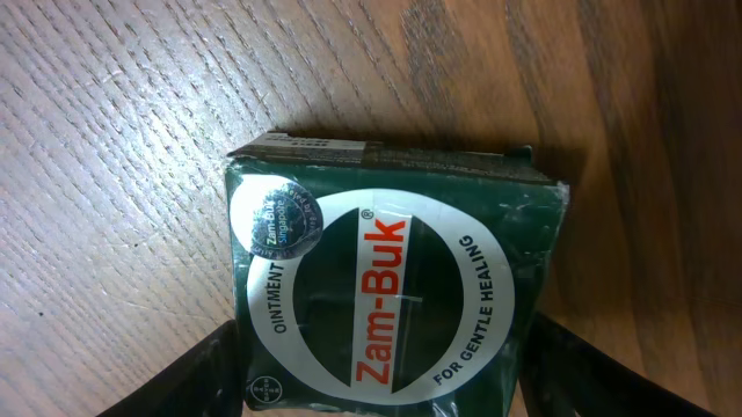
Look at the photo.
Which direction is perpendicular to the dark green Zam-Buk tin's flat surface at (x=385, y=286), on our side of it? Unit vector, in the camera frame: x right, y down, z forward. x=-0.05, y=0.34, z=-0.94
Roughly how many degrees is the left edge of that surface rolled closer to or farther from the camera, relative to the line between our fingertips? 3 degrees farther
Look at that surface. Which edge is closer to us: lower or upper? Upper
